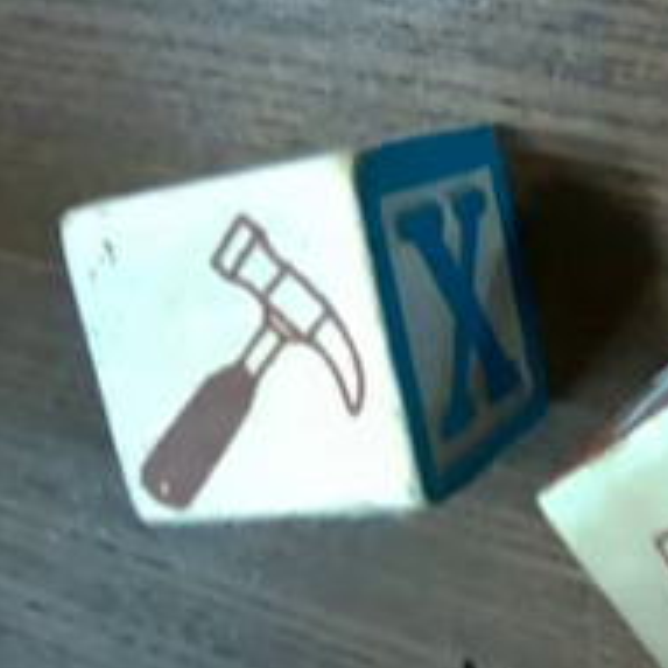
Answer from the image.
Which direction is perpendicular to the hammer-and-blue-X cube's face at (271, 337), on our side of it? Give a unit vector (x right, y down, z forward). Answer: [-0.50, 0.23, -0.83]
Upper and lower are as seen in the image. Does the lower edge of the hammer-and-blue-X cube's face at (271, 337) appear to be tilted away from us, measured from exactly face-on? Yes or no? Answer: Yes
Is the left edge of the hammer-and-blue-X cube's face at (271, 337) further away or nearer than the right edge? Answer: Further away
